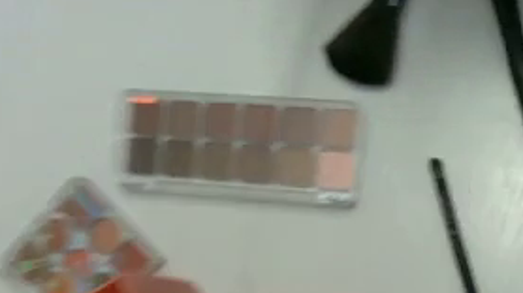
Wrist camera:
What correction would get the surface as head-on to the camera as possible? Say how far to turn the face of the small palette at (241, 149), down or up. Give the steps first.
Normal (right, down, forward): (-0.35, -0.16, -0.92)
Result: Turn it 10 degrees down
